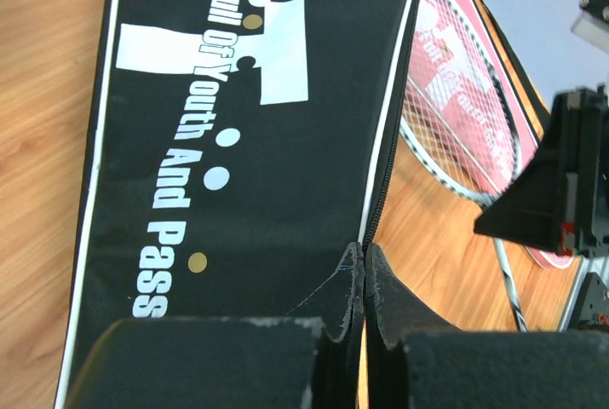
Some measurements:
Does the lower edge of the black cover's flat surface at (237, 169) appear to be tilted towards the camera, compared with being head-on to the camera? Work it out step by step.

Normal (right, down, forward): [-0.33, -0.30, -0.89]
Result: Yes.

